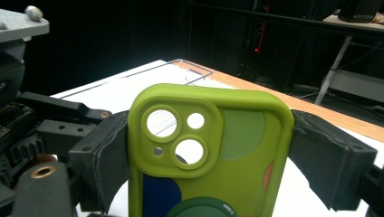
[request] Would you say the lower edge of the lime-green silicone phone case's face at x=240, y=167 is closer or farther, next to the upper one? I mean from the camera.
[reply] farther
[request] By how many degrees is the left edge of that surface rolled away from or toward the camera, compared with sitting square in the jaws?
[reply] toward the camera by 1 degree
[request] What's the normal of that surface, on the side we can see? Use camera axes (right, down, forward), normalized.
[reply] [0.03, 0.25, -0.97]
